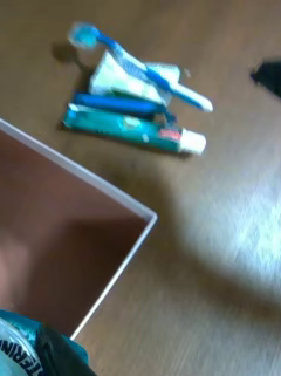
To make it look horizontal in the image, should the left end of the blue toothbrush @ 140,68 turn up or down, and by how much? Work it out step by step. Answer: Ends: left 74,26; right 210,112
Result: turn it 32 deg down
